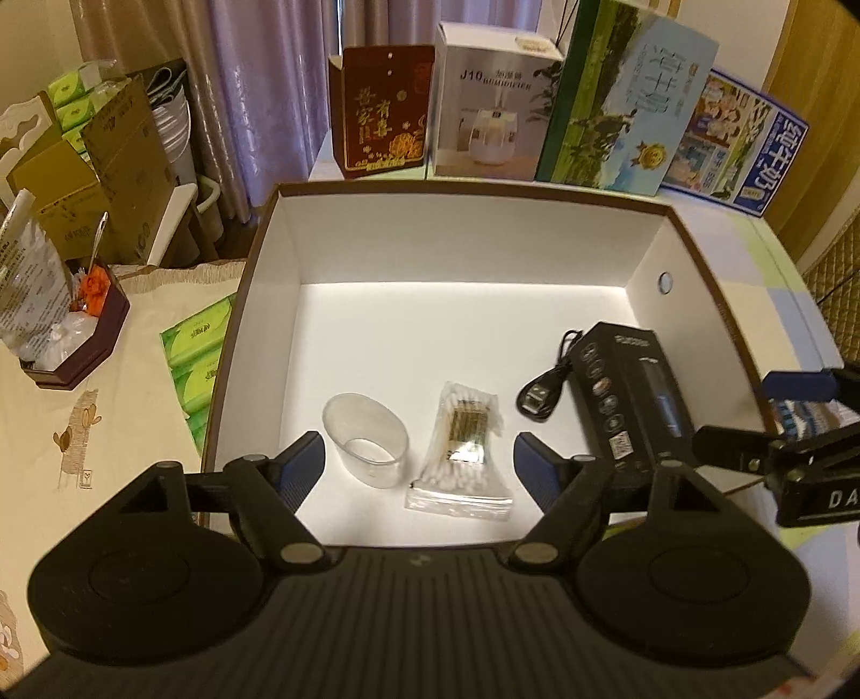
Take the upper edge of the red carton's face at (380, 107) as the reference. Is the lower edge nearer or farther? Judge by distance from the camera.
Farther.

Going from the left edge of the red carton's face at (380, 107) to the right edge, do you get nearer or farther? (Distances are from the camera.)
Farther.

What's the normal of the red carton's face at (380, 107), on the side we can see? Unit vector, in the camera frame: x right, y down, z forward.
(0.33, 0.79, -0.51)

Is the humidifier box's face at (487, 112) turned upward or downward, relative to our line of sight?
Downward.

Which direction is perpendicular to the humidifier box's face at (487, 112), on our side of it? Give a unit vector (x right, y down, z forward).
(0.06, 0.85, -0.52)

